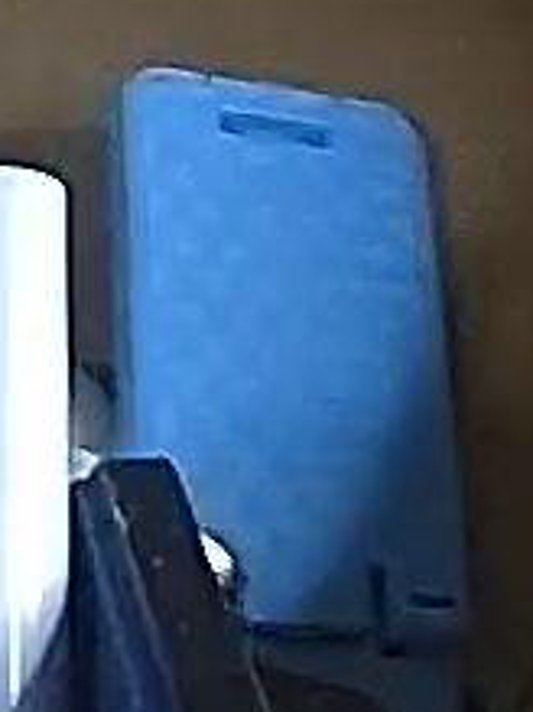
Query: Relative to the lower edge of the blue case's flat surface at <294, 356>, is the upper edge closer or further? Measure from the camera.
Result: Further.
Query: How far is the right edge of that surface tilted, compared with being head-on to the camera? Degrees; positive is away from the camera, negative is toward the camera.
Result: 28
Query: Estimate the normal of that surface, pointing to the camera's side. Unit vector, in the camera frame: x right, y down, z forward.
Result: x=0.41, y=-0.41, z=-0.81
